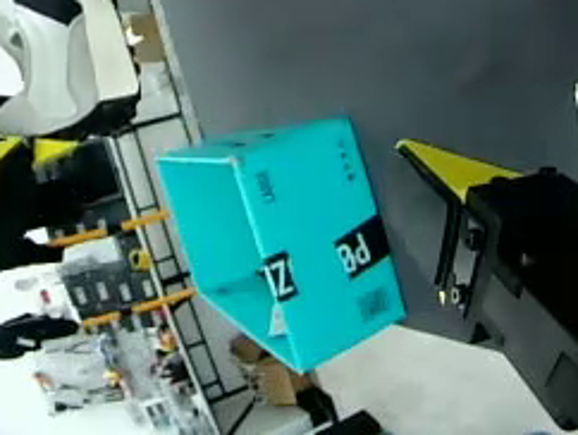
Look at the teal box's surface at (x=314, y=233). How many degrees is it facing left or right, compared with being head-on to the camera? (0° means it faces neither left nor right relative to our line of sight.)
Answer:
Right by 30°
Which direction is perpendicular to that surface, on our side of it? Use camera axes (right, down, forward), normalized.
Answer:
x=0.46, y=0.09, z=-0.89
